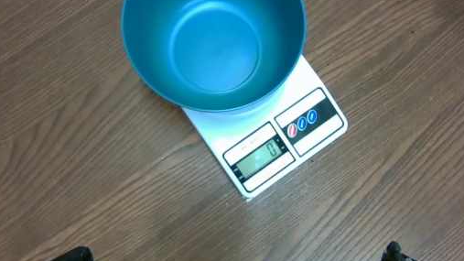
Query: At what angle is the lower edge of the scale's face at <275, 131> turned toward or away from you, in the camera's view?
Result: 5° toward
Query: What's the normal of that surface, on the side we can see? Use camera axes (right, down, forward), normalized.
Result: (0.07, -0.09, -0.99)
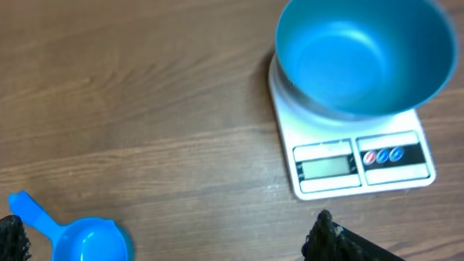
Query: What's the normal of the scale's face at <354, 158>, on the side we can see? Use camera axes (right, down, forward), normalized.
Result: (0.05, -0.20, -0.98)
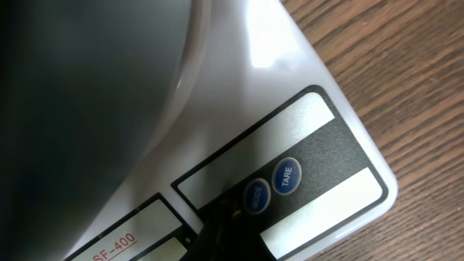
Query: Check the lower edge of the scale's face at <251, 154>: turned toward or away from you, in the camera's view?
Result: away
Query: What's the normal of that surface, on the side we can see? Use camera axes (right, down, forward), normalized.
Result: (-0.03, 0.22, -0.97)
